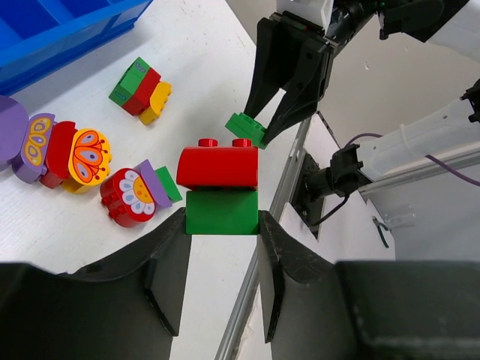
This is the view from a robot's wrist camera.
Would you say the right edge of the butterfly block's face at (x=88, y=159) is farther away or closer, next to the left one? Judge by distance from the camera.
farther away
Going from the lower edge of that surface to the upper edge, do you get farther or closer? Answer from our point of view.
farther
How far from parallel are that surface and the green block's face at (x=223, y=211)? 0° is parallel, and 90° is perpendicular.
53 deg
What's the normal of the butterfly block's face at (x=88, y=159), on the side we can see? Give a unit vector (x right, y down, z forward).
(0.74, -0.30, -0.60)
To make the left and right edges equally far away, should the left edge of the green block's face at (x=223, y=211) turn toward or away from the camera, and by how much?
turn it 5 deg toward the camera
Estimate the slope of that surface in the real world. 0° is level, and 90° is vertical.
52 deg
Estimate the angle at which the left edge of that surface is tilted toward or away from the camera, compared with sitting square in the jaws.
3 deg away
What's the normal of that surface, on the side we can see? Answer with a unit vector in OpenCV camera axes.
(-0.04, -0.14, -0.99)
